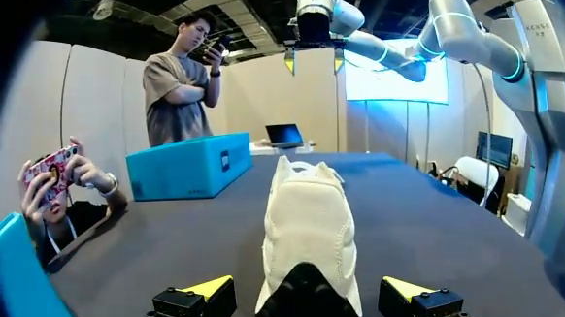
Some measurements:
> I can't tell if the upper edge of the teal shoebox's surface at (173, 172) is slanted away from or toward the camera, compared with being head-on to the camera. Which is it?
toward
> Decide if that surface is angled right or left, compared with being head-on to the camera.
left
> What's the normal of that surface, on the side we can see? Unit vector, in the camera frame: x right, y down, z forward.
x=-0.12, y=0.18, z=-0.98
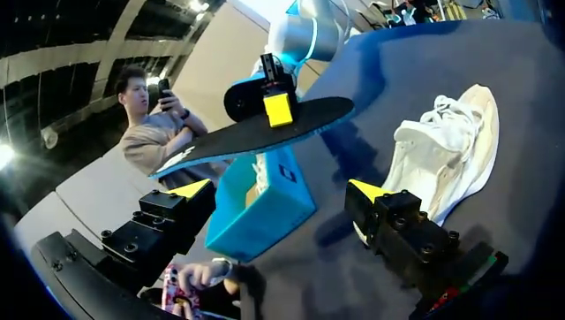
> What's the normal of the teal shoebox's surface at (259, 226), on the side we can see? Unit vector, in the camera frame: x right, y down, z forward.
x=0.16, y=0.49, z=-0.85
